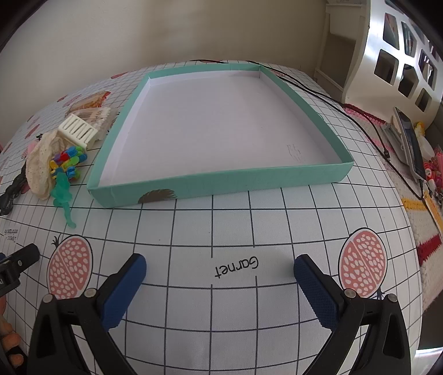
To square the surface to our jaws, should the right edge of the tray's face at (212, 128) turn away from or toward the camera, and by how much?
Turn it 1 deg away from the camera.
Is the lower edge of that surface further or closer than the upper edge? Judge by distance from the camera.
Closer.
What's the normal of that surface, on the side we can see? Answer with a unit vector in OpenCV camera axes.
(0.01, -0.59, -0.81)
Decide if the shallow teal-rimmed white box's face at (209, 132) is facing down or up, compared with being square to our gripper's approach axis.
Up.
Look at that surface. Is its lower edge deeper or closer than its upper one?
Closer.
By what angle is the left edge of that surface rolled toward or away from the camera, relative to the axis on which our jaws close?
1 deg away from the camera.
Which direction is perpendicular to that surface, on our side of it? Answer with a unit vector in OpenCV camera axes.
(0.00, -0.59, -0.81)
